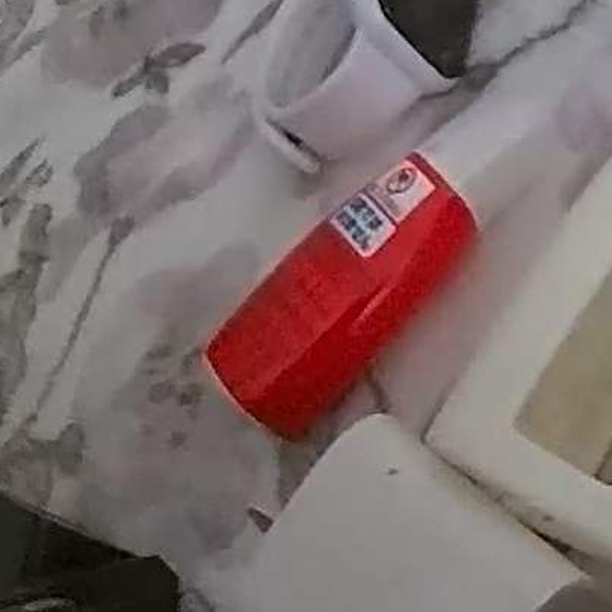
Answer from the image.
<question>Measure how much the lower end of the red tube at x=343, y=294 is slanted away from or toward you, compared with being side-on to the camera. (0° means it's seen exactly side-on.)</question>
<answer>0°</answer>
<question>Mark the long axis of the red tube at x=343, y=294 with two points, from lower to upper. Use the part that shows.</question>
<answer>x=246, y=416 and x=447, y=178</answer>
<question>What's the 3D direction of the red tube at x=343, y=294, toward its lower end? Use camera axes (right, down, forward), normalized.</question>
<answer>(-0.67, 0.74, 0.04)</answer>
